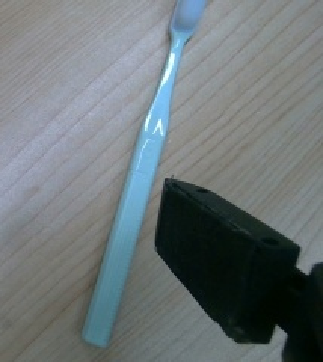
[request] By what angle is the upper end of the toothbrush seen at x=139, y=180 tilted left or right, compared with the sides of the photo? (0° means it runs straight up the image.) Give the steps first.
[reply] Ends: upper x=188, y=0; lower x=93, y=344
Result: right by 16 deg
